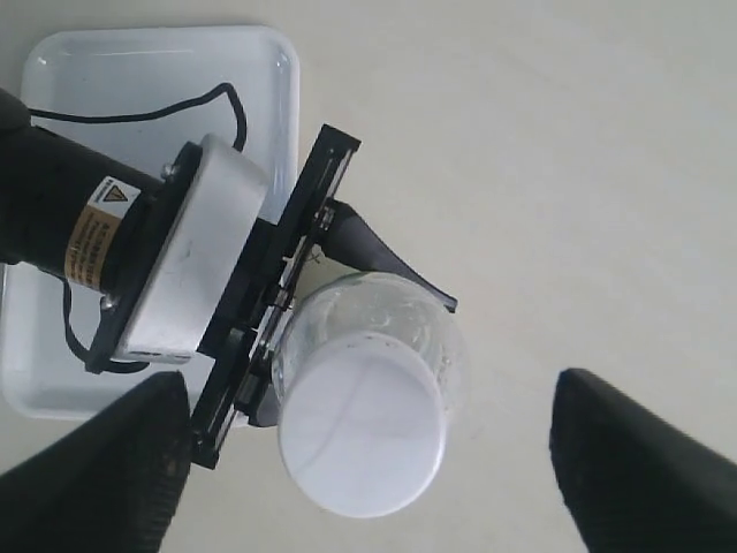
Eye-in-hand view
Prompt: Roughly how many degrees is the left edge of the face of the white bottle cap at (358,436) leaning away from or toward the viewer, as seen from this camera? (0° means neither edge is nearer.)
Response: away by 7 degrees

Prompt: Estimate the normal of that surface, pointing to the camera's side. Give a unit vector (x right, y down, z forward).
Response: [-0.10, -0.05, -0.99]

